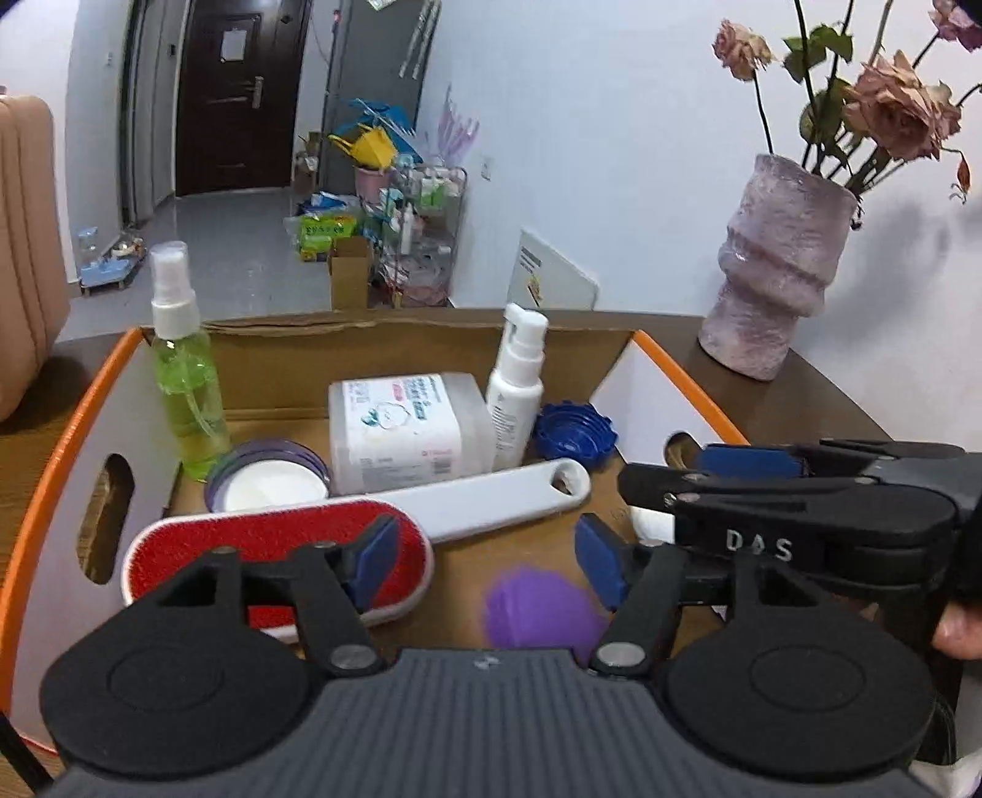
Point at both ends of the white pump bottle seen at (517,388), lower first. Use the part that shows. (504,471) and (529,305)
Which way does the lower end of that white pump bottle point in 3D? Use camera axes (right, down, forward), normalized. [-0.12, 0.92, 0.38]
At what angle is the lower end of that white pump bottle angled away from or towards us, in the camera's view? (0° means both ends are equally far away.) 21 degrees away
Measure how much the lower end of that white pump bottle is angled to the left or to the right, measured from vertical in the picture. 9 degrees left
